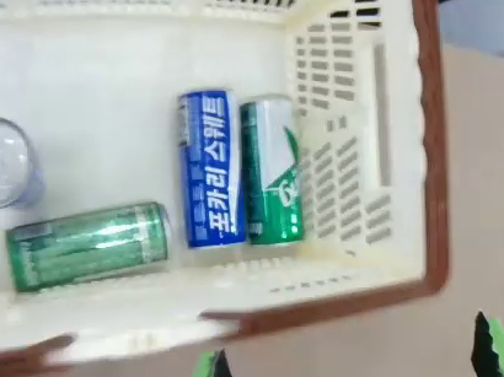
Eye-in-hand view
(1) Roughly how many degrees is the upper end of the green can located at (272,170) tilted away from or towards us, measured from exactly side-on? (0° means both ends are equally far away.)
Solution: 2° away
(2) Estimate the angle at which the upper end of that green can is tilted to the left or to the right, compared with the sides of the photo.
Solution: 4° left
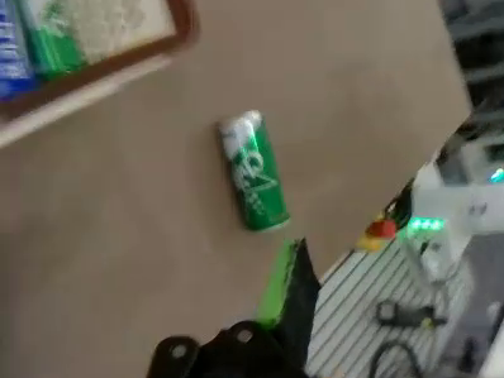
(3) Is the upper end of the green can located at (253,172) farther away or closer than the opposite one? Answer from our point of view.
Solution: Closer
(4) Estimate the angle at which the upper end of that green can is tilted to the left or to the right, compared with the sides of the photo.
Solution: 13° left
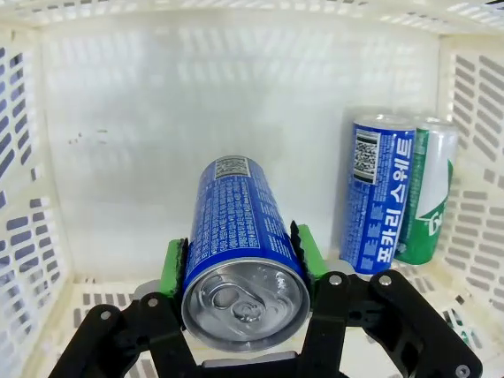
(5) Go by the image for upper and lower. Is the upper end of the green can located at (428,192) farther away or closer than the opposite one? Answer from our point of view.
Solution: Closer
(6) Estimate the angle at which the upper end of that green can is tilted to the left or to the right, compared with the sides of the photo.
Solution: 10° right
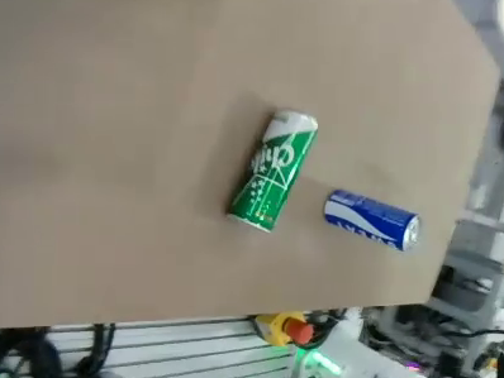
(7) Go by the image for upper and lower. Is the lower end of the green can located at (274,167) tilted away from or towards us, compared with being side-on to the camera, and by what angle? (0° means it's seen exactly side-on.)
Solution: 8° towards
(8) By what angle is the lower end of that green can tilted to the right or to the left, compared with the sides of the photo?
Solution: 25° left
